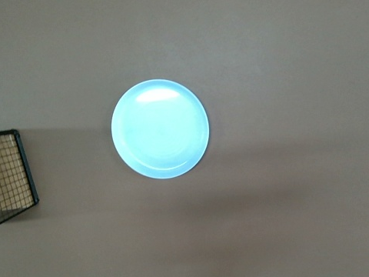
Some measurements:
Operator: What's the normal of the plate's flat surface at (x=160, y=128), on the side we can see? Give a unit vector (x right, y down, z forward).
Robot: (-0.12, 0.12, -0.99)
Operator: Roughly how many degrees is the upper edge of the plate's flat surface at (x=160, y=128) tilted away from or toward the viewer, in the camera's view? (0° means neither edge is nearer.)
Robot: Toward by 5 deg.
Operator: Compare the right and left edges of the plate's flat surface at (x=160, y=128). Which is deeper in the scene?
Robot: Left.
